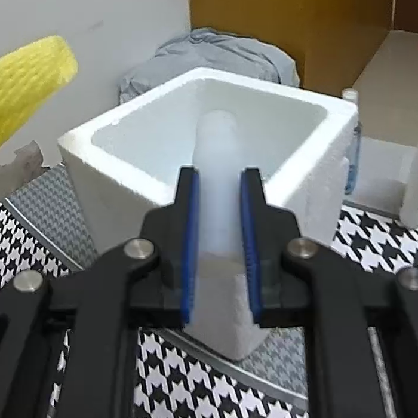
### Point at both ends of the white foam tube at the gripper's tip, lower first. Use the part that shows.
(221, 264) and (218, 110)

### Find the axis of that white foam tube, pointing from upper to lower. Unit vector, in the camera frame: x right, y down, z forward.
[-0.01, 0.80, -0.61]

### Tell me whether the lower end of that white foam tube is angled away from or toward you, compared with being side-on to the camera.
toward me

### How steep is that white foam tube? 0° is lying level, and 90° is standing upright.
9 degrees

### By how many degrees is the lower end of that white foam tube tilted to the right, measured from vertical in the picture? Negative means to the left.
1

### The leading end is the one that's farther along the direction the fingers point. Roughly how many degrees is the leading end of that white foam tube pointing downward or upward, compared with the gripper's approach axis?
upward by 18 degrees

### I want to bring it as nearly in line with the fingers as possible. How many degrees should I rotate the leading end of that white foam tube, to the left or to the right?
turn it to the right by 1 degree

